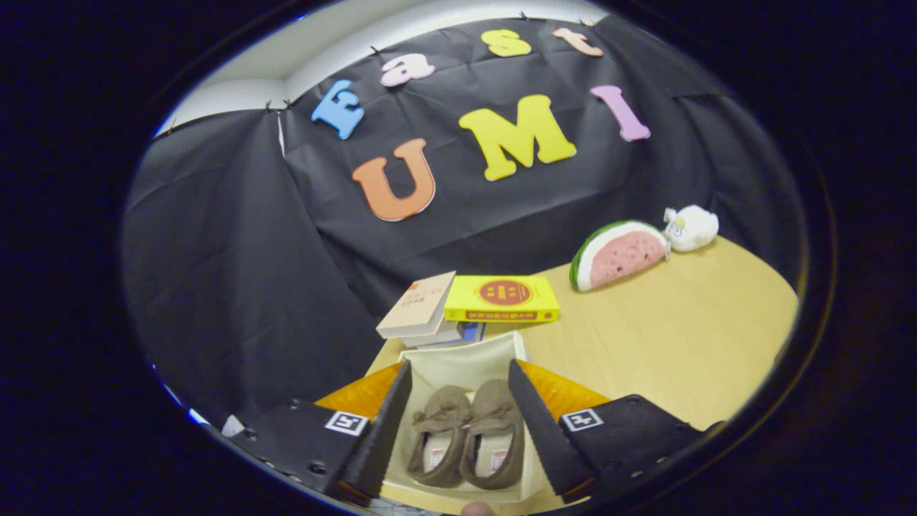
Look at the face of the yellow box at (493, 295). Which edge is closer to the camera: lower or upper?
Lower
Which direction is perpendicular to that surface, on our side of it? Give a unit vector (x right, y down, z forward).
x=-0.05, y=-0.90, z=-0.43
